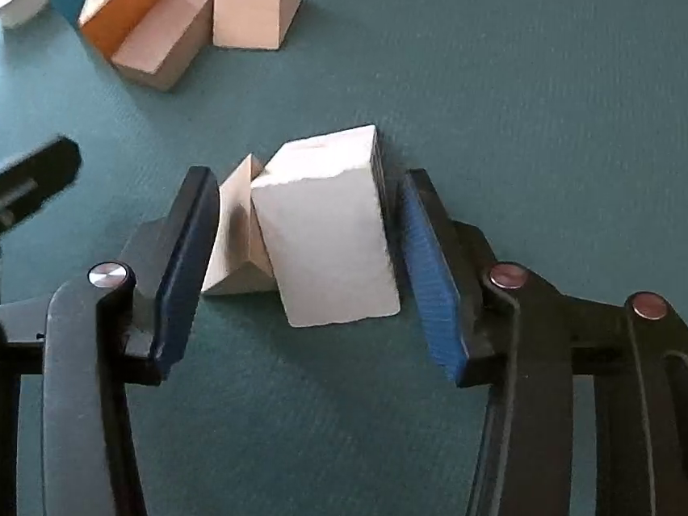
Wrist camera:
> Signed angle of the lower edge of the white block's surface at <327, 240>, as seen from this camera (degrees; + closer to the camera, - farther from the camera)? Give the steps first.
Normal (right, down, forward): (0.02, 0.64, -0.77)
Result: -38
